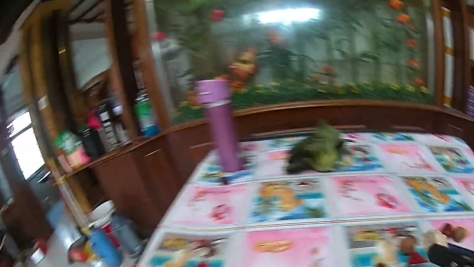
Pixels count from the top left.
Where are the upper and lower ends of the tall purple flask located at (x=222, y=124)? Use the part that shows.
(x=211, y=77) and (x=234, y=171)
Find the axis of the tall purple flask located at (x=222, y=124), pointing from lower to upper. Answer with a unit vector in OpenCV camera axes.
[-0.23, -0.94, -0.26]
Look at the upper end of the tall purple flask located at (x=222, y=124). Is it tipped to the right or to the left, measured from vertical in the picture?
to the left
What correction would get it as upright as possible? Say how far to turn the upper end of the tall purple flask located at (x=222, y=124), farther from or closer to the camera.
0 degrees
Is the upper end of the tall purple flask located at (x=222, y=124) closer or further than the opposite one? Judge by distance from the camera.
closer
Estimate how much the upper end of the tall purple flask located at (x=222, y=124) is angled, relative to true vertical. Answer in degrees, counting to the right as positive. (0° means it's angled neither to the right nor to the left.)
-1
